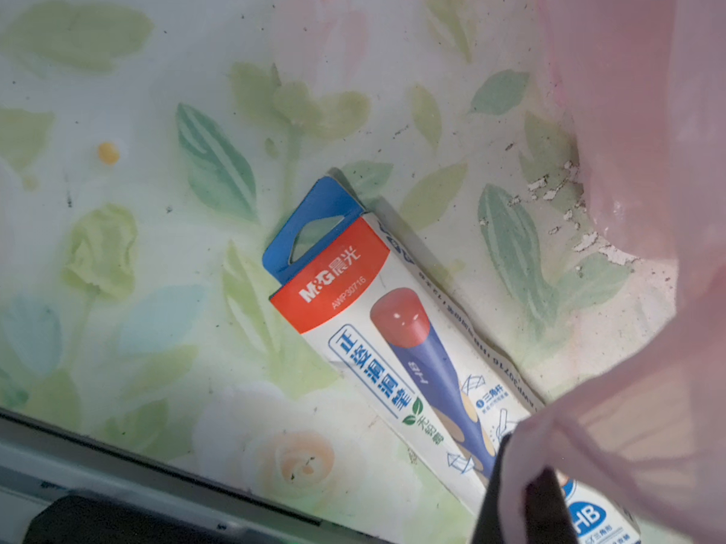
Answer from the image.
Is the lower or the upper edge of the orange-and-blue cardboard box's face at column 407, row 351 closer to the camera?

upper

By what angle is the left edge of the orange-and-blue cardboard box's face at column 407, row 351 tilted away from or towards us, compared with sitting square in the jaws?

towards by 3 degrees

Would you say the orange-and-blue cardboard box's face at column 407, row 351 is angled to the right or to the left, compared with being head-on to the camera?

left

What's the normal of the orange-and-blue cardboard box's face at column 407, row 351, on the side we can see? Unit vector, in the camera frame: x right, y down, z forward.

(-0.29, 0.24, -0.93)

